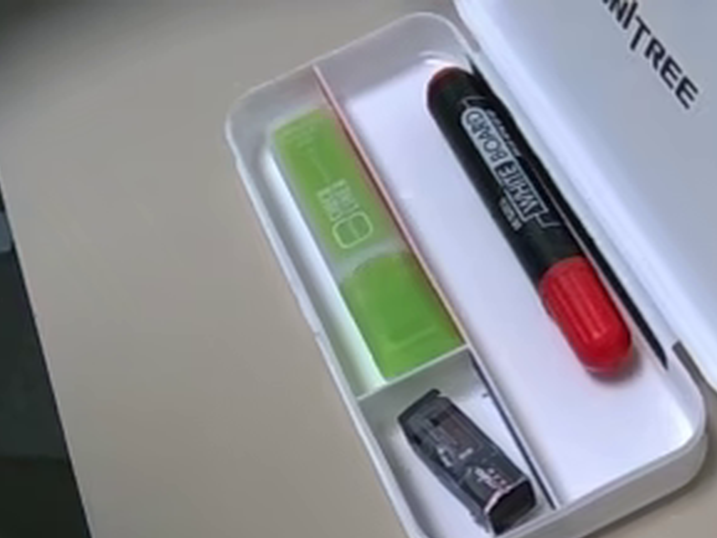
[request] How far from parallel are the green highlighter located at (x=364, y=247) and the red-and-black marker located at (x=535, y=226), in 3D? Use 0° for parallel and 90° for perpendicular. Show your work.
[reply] Ends: upper (x=296, y=119); lower (x=425, y=365)
Axis, lower to upper (right, down, forward): [-0.34, -0.66, 0.67]
Other ends: upper (x=446, y=68); lower (x=617, y=370)
Other axis, lower to upper: [-0.31, -0.68, 0.66]
Result: 2 degrees
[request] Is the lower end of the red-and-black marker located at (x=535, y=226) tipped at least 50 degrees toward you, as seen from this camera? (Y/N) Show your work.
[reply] Ends: lower (x=617, y=370); upper (x=446, y=68)
Axis, upper to lower (right, down, forward): [0.31, 0.68, -0.66]
Result: N
